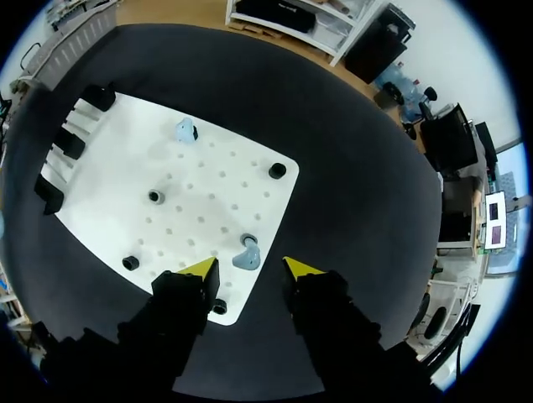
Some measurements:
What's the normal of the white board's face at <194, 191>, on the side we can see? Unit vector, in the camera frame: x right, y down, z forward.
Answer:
[0.24, -0.12, -0.96]
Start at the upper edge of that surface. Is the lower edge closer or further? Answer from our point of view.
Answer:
closer
